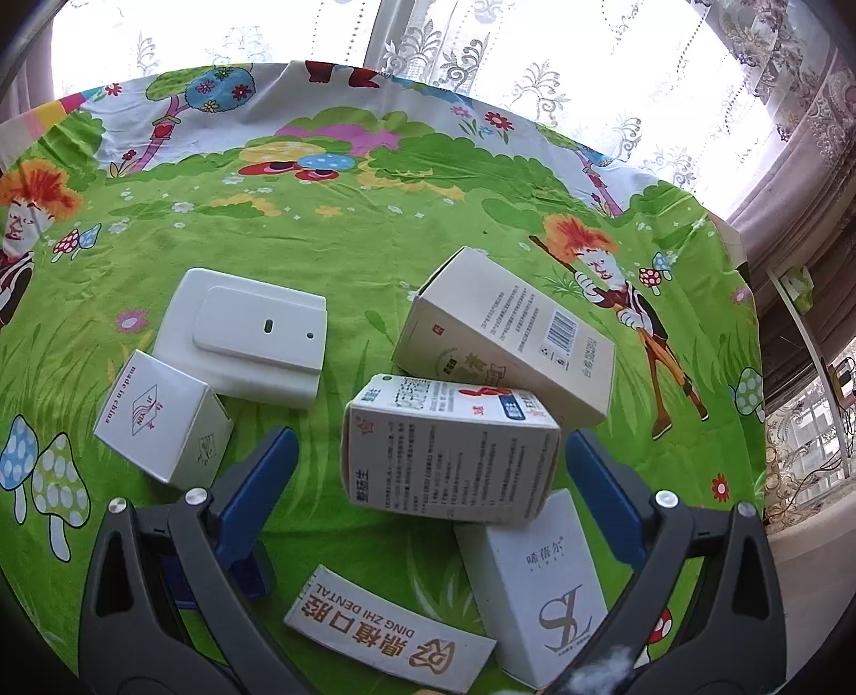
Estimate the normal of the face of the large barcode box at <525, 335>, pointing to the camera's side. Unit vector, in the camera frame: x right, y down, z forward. x=0.28, y=-0.54, z=-0.79
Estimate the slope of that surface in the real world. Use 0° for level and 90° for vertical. 1°
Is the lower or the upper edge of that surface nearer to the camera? lower
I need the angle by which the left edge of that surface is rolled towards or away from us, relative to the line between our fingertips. towards by 17°
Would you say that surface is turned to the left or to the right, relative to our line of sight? right
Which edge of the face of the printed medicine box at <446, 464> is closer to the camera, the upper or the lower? upper
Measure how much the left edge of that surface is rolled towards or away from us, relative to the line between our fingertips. away by 4°
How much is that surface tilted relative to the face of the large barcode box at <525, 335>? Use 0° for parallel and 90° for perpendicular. 48°
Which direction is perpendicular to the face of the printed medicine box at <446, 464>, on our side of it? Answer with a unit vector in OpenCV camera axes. x=-0.08, y=0.16, z=-0.98
